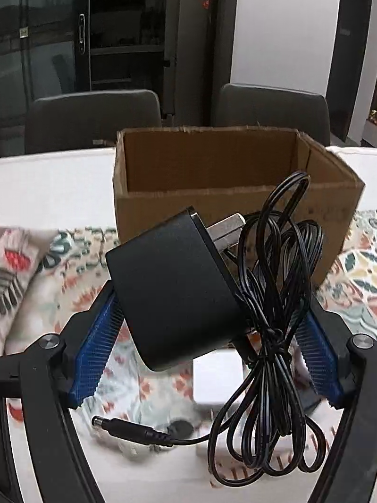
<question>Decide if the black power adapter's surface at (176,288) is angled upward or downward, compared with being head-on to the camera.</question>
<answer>up</answer>
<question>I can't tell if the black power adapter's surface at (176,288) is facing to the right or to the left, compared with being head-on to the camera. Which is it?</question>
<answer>left</answer>
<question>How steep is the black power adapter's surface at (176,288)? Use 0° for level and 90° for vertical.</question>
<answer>25 degrees</answer>
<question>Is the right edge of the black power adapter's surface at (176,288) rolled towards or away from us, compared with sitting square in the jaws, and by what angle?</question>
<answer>towards by 8 degrees</answer>
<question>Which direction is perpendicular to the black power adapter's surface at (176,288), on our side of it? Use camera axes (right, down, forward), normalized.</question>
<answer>x=-0.18, y=-0.40, z=-0.90</answer>
